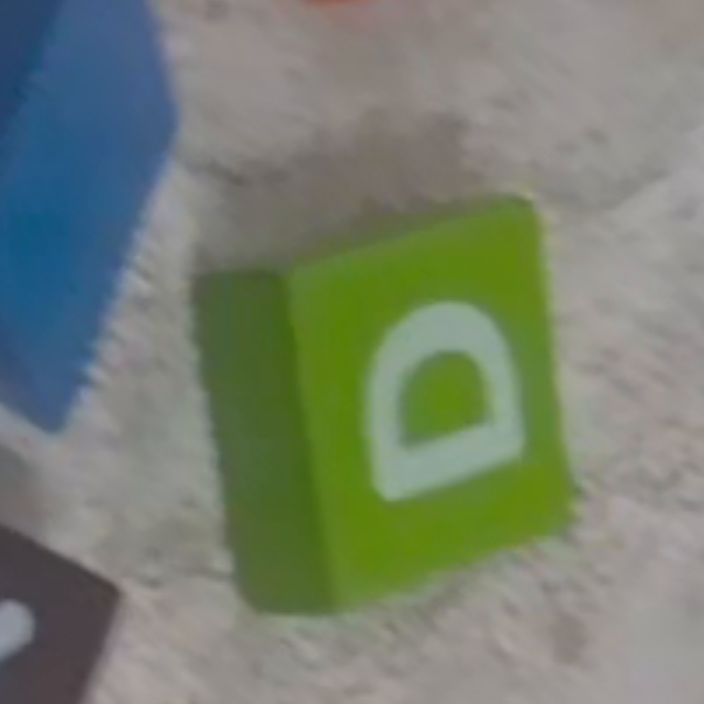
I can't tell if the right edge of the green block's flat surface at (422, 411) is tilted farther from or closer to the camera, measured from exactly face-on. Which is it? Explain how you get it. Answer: Normal (right, down, forward): [0.60, -0.02, -0.80]
Result: Farther
